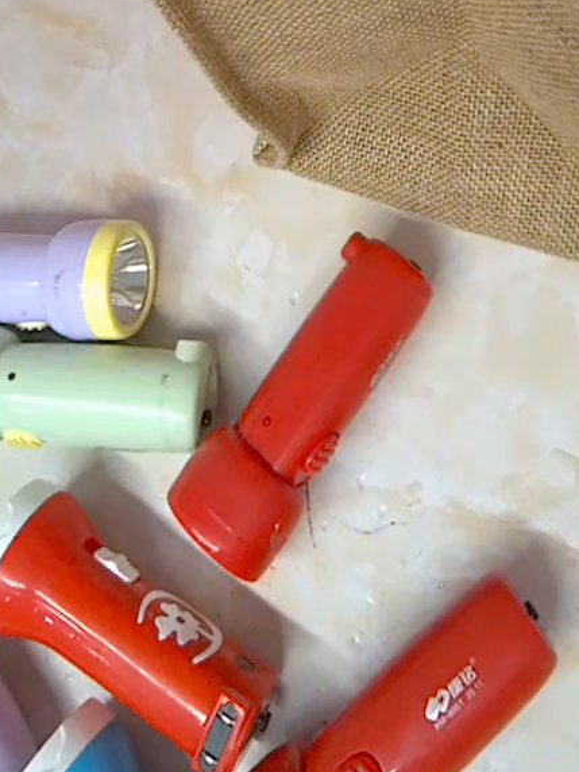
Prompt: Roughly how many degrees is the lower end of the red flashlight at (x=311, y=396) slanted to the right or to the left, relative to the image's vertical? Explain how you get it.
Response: Ends: lower (x=212, y=557); upper (x=400, y=253)
Result: 32 deg left

